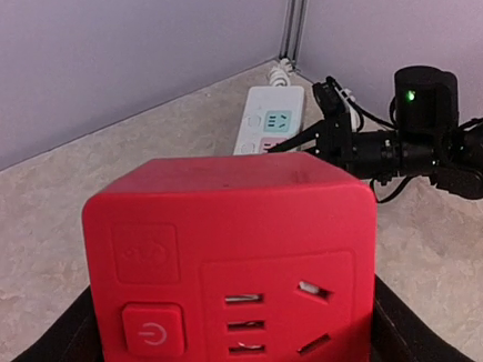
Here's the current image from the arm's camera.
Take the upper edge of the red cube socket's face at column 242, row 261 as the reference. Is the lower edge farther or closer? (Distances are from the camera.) Farther.
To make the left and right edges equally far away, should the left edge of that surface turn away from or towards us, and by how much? Turn it 4° away from us.
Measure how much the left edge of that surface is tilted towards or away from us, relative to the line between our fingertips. 2° towards us.
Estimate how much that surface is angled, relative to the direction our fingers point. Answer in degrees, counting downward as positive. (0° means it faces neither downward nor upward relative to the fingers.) -30
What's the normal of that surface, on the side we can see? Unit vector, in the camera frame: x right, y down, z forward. x=0.06, y=0.14, z=-0.99
